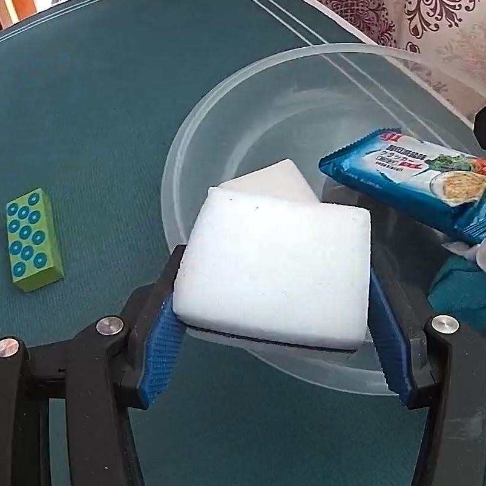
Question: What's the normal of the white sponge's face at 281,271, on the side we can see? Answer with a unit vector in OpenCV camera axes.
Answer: x=-0.03, y=-0.48, z=-0.88

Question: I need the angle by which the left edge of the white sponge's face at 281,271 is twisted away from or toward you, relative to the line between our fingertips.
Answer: Toward by 2°

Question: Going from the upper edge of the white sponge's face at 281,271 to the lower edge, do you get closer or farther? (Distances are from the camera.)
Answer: Closer

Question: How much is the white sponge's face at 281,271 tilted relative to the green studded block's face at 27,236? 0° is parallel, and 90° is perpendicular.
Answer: 3°

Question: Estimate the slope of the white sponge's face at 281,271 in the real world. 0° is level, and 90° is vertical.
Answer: 3°

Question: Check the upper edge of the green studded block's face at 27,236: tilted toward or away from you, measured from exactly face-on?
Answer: Away

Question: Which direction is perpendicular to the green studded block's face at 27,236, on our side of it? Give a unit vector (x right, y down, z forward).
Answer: x=-0.07, y=-0.46, z=-0.88

